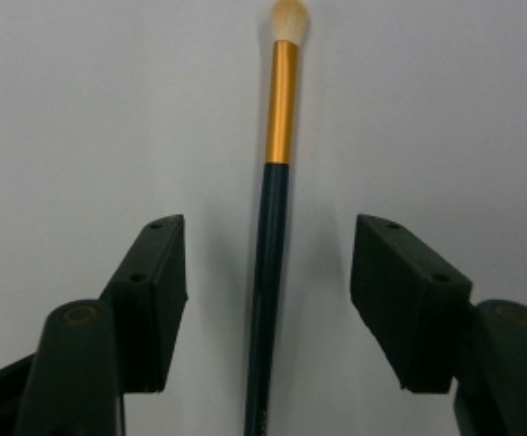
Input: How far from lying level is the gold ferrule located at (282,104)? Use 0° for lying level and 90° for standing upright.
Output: 1 degree
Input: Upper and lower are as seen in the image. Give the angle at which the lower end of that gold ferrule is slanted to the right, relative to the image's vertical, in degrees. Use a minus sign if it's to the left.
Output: -4
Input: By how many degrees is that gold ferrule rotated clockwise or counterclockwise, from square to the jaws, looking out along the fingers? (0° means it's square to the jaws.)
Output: CW by 4 degrees
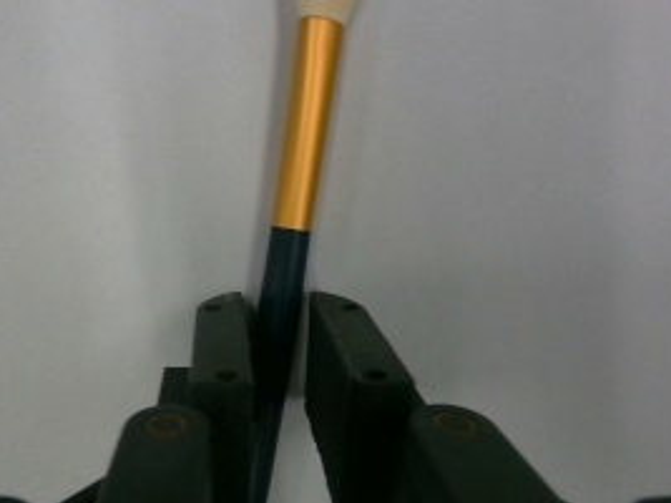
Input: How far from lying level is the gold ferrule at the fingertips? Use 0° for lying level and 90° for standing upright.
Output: 1 degree
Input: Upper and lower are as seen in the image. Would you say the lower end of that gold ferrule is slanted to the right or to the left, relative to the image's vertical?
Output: Left
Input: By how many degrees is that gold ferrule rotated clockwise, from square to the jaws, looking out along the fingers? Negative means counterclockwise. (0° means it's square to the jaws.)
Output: 9
